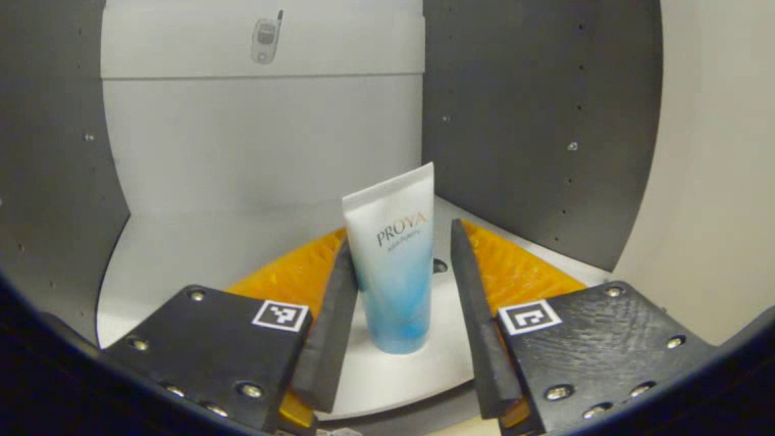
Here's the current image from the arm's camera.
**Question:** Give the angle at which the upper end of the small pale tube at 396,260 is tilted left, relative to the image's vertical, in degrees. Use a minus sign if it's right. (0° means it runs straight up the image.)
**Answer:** 2

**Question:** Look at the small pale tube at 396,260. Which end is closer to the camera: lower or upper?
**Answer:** The upper end.

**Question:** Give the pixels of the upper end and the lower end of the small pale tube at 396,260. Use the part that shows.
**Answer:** 393,163 and 399,353

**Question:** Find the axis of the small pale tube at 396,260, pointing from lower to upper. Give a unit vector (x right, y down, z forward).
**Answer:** x=-0.02, y=-0.86, z=-0.51

